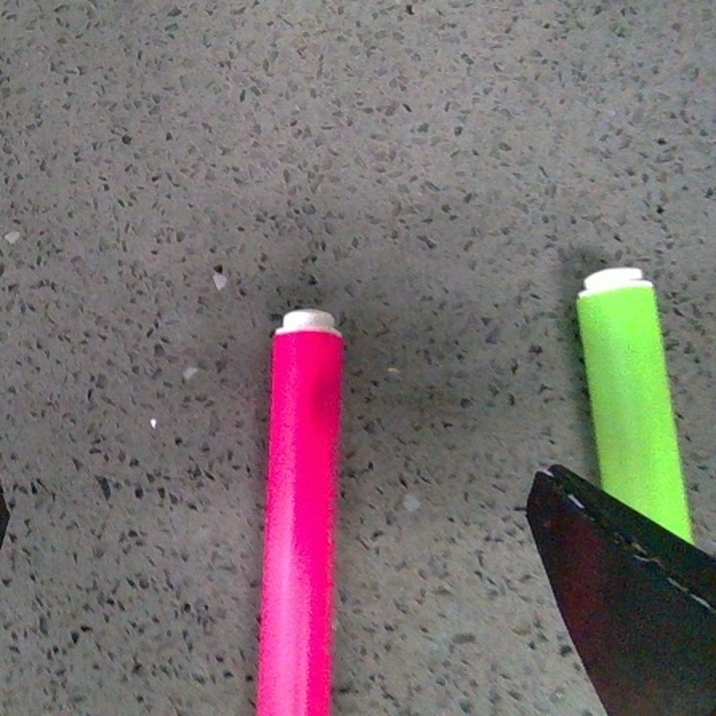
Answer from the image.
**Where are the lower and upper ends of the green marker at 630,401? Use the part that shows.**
657,541 and 606,269

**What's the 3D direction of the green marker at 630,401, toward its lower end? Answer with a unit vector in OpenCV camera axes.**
[0.11, 0.99, -0.12]

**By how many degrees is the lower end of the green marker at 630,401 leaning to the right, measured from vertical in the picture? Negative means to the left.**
11

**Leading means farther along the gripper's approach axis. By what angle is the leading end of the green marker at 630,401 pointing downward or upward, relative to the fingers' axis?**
up by 50°

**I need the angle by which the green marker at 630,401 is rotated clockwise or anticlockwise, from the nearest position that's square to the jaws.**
anticlockwise by 7°

